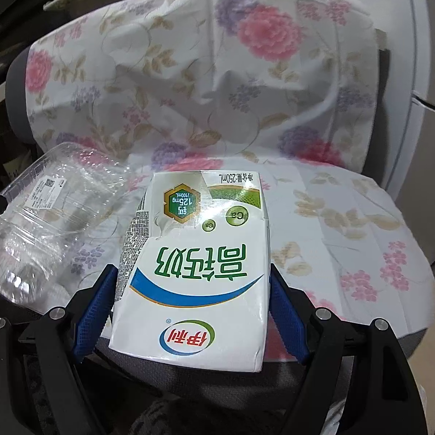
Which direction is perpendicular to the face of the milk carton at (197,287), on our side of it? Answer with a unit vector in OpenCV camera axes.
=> x=-0.07, y=-0.61, z=-0.79
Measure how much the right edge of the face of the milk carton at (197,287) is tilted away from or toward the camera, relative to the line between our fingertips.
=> toward the camera by 10°
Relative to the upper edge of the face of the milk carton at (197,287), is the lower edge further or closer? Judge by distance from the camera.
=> closer
